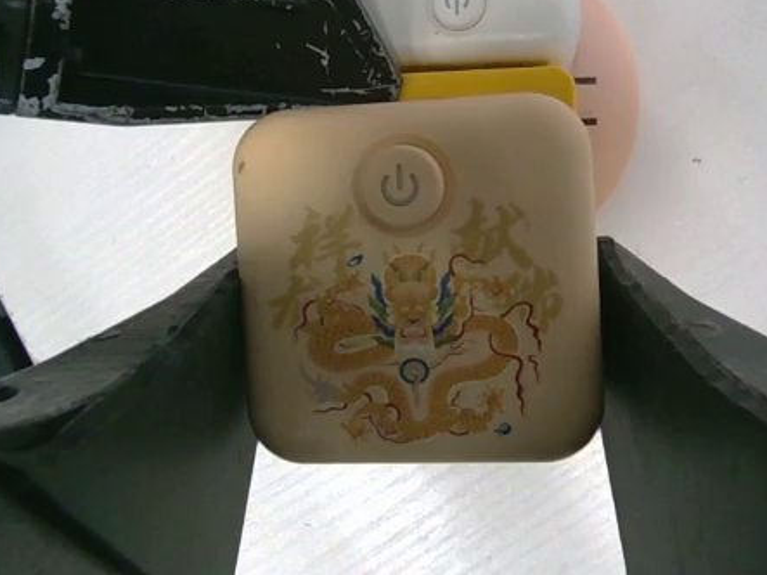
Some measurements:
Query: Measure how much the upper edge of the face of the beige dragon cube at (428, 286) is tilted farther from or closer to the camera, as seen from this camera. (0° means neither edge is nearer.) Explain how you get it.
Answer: Normal (right, down, forward): x=-0.12, y=0.20, z=-0.97
Result: closer by 11 degrees
